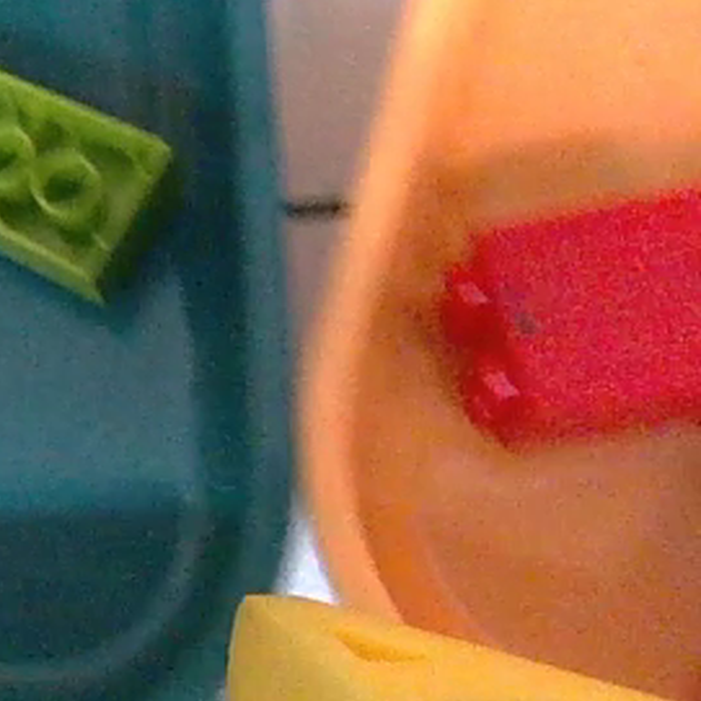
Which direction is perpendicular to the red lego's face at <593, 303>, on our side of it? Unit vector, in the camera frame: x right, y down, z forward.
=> x=0.00, y=-0.23, z=-0.97
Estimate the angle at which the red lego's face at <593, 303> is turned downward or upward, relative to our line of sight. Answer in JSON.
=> {"direction": "up", "degrees": 16}
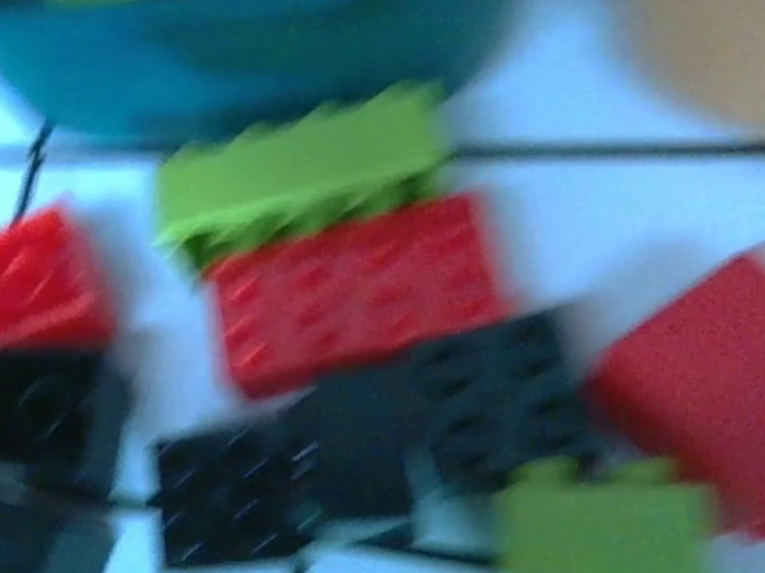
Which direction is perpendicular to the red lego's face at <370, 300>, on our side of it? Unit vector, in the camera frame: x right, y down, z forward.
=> x=-0.04, y=-0.38, z=-0.92
